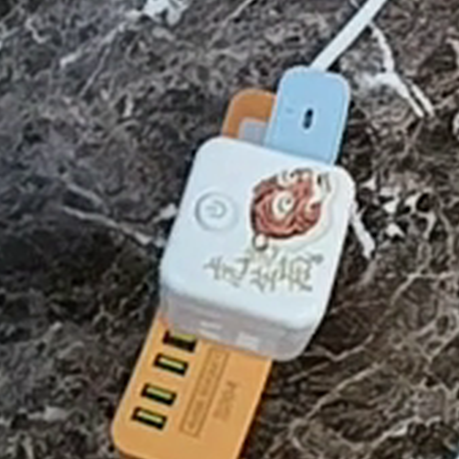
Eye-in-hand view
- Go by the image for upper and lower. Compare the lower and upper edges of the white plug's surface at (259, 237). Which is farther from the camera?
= Upper.
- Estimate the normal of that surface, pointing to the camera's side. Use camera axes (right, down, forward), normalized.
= [0.03, -0.34, -0.94]
